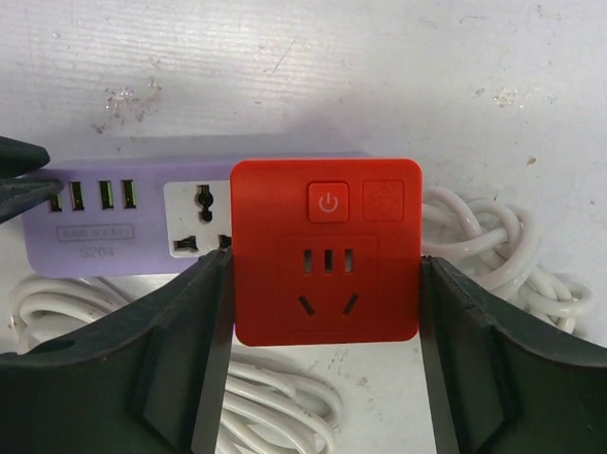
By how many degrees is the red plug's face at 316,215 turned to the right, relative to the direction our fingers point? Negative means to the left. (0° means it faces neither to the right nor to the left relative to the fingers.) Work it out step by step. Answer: Normal (right, down, forward): [0.01, 0.15, -0.99]
Fingers: [0.04, -0.79, 0.61]
Result: 6
